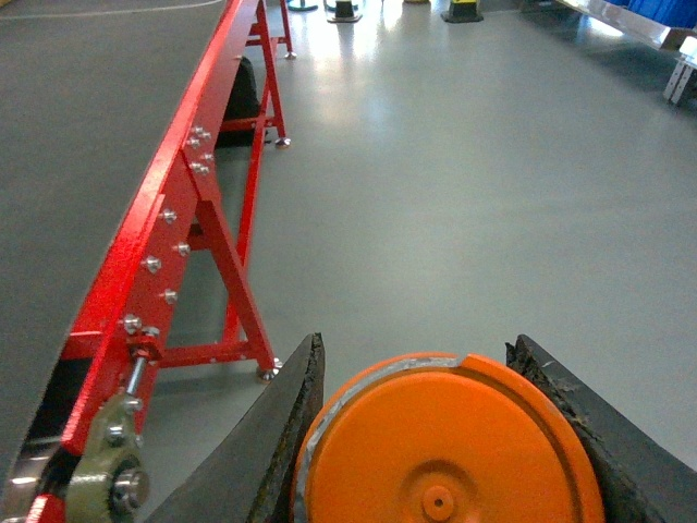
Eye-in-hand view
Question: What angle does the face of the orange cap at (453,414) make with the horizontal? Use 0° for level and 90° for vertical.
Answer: 26 degrees

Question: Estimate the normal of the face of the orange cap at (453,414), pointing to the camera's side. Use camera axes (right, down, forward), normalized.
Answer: [-0.06, -0.36, -0.93]

